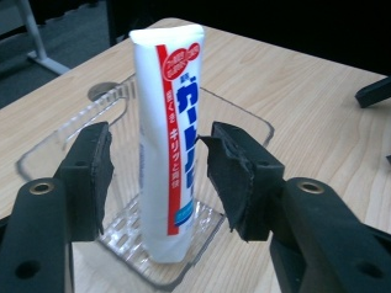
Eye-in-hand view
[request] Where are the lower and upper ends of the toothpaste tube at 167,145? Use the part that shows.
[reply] 165,263 and 168,25
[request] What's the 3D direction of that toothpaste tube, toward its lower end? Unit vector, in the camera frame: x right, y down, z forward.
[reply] x=-0.07, y=0.85, z=0.52
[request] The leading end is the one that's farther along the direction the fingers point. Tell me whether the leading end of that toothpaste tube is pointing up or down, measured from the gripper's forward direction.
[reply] down
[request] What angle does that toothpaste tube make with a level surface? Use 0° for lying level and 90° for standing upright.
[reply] 75°
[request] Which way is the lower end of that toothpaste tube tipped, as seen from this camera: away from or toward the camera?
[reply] away
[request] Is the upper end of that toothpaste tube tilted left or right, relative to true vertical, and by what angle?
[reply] 0°
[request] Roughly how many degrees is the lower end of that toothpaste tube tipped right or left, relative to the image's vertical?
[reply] left by 1°
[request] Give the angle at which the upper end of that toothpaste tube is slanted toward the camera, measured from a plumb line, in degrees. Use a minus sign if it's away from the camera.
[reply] -15
